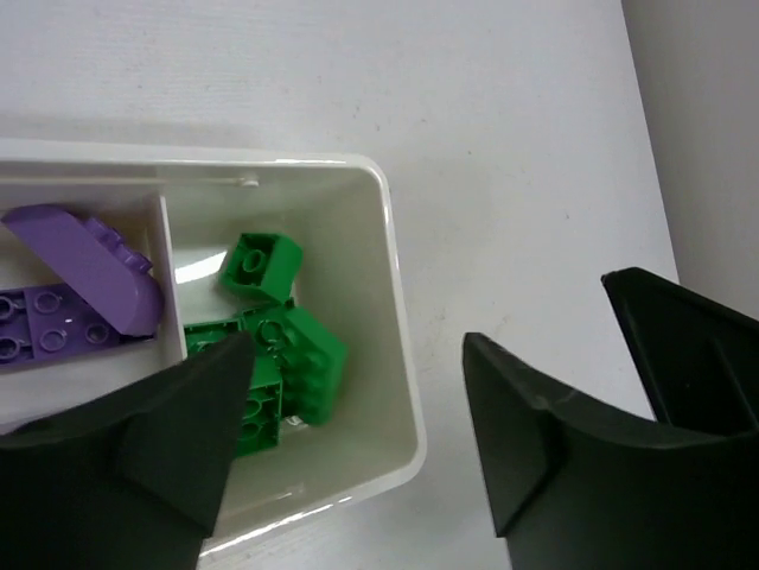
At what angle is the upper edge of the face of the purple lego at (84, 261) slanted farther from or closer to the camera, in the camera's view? 7 degrees farther
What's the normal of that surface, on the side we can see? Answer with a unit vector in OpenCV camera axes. x=0.29, y=-0.07, z=-0.95
